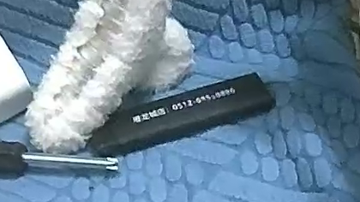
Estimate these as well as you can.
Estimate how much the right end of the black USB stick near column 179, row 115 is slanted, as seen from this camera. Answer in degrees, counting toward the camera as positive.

-5

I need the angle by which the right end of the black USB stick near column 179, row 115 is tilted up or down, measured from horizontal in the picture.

up by 17°

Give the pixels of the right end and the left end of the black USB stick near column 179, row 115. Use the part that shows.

column 271, row 89 and column 88, row 144

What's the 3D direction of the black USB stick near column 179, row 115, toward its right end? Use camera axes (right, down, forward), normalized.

(0.95, -0.29, 0.09)

